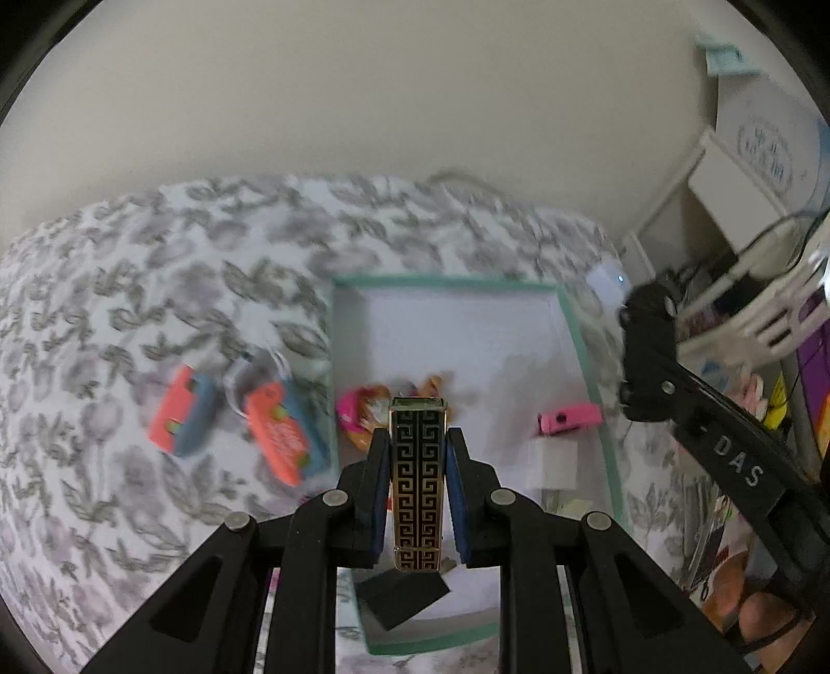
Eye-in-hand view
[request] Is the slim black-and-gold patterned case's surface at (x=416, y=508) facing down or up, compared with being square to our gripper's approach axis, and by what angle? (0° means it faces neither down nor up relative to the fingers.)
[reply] Up by 7°
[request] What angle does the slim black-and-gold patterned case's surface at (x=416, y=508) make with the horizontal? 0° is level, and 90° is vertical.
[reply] 36°
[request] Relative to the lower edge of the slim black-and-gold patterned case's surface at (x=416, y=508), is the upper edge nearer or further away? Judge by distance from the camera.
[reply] Nearer
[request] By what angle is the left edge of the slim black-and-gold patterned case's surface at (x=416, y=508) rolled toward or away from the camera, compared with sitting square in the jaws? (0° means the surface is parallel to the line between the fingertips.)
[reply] Away from the camera by 2°
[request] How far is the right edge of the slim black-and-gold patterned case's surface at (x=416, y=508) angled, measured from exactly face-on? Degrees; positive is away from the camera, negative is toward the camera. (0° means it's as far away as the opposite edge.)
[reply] -1
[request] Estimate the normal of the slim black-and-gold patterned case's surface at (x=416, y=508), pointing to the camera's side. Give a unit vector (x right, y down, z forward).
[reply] (-0.02, 0.09, -1.00)
